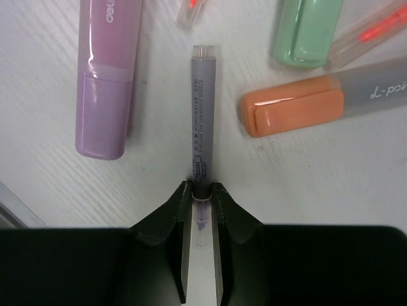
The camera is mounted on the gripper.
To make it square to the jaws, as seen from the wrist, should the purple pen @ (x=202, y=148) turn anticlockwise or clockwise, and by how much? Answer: Turn it anticlockwise by 2 degrees
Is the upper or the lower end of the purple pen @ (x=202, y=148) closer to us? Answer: The upper end
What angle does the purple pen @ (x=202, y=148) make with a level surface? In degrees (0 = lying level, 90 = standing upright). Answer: 2 degrees
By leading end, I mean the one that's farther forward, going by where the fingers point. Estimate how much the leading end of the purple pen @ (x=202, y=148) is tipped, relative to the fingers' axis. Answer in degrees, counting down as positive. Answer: -69
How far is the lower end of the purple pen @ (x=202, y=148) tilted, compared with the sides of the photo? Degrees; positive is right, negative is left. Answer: -1
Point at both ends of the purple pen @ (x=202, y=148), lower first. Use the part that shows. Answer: (x=201, y=248) and (x=204, y=46)
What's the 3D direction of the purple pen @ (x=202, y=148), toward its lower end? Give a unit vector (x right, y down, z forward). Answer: (-0.01, 0.88, 0.47)
